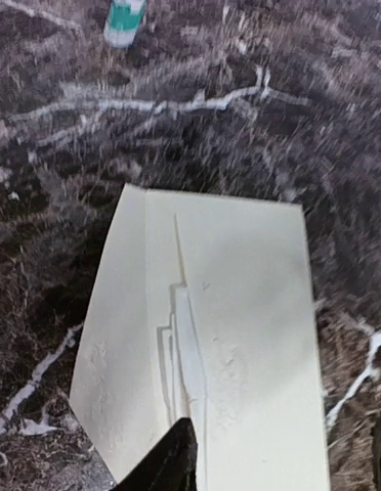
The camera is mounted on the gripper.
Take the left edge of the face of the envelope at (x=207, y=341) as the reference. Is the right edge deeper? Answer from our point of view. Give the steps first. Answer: Normal (right, down, forward): [0.29, -0.24, -0.92]
Result: Yes
